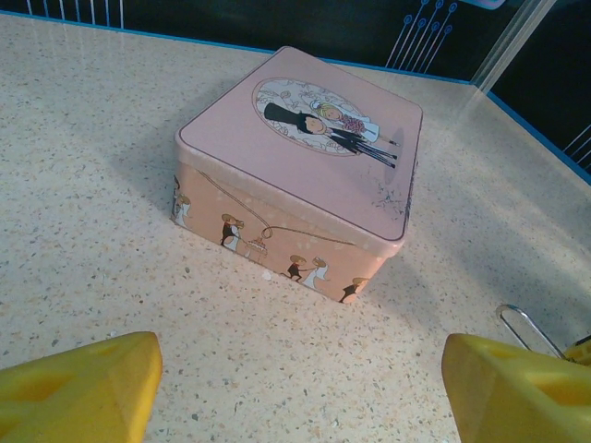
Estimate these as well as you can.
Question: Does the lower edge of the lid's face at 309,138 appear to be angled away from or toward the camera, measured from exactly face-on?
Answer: toward

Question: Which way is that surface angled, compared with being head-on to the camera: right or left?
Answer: right

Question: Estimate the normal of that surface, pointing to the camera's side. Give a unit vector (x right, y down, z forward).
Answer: x=0.30, y=-0.65, z=-0.70

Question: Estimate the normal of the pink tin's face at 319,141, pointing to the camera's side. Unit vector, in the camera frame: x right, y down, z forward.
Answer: x=0.30, y=-0.65, z=-0.70

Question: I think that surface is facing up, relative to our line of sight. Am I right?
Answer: yes

